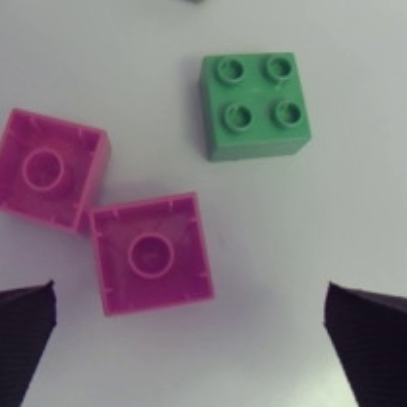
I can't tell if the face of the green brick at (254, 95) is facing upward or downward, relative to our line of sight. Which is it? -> Up
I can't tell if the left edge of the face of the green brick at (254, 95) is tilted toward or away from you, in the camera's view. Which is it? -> Toward
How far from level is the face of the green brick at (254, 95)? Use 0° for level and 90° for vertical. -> 2°
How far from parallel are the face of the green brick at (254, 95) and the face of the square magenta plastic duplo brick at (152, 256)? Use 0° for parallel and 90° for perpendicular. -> 3°
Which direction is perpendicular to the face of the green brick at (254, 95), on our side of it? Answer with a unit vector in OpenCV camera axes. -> [0.08, -0.18, -0.98]
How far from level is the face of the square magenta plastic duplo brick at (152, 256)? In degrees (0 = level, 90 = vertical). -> 1°
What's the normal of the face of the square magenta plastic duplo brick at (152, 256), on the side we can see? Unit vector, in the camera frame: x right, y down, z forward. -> [0.12, -0.15, -0.98]
